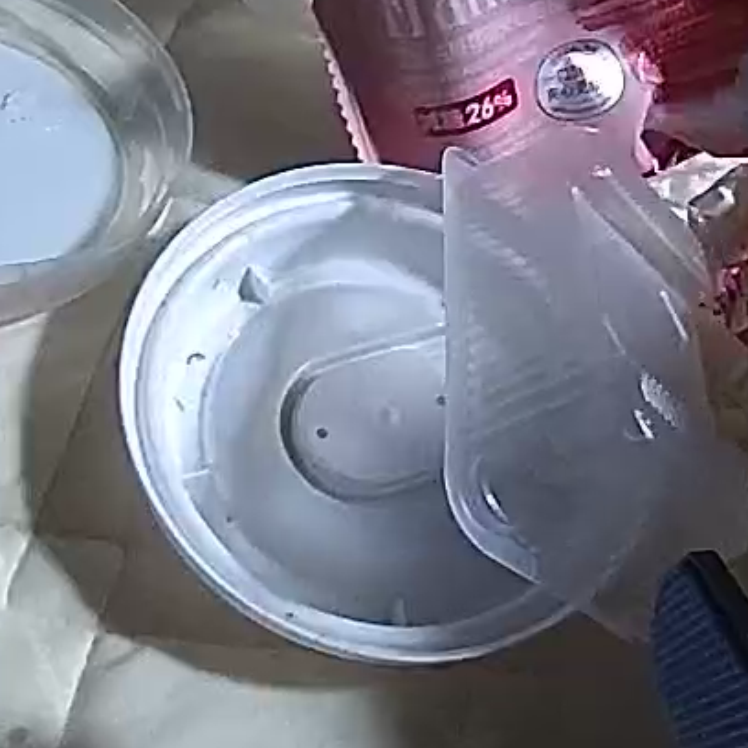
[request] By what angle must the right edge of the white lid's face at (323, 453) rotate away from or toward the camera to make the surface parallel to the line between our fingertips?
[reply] Turn it toward the camera by 10 degrees.
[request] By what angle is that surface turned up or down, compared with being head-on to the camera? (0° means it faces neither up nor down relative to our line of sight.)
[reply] Up by 29 degrees.
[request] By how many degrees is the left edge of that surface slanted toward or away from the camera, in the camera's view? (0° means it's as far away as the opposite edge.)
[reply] Toward by 13 degrees.
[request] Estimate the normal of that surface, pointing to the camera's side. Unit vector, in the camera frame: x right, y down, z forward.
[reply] (0.24, -0.53, -0.81)
